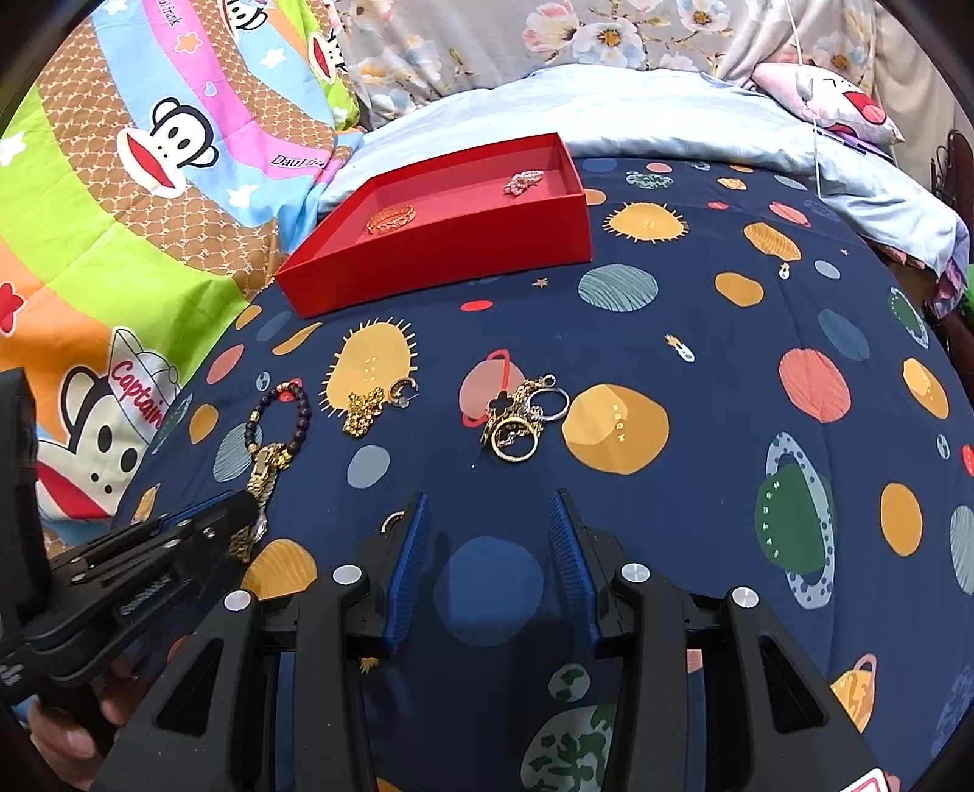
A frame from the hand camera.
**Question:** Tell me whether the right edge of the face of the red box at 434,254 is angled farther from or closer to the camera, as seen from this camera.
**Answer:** closer

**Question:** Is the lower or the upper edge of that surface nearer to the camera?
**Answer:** upper

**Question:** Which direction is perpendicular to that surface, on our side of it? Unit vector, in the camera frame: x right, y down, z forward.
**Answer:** [-0.07, 0.79, -0.61]

